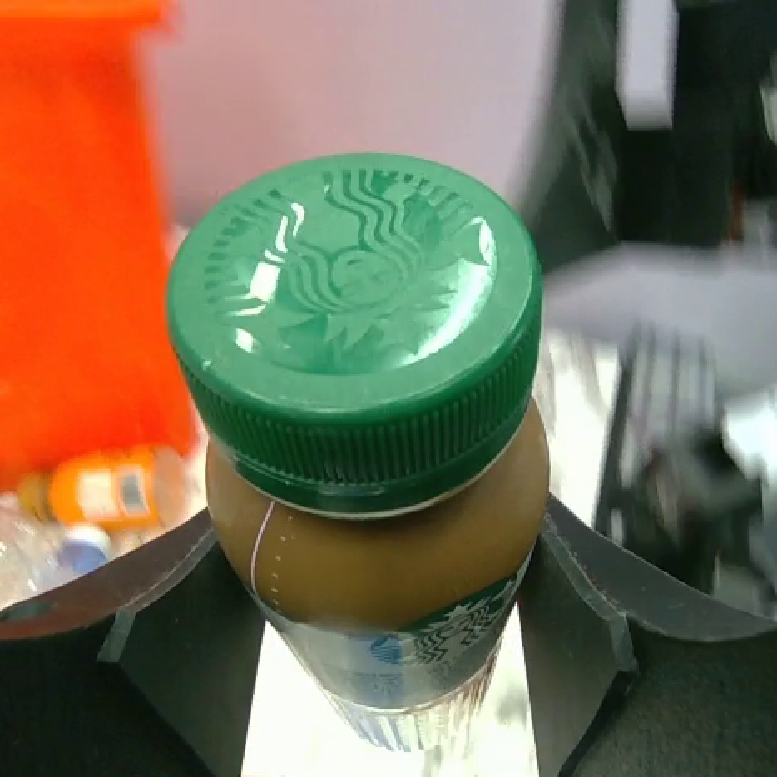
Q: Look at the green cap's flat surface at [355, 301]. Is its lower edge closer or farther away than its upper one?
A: closer
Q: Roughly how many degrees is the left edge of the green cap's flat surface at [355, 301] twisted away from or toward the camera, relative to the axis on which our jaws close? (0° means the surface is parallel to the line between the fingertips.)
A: away by 1 degree
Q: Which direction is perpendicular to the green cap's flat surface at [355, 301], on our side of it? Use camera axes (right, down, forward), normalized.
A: (-0.06, -0.56, -0.83)
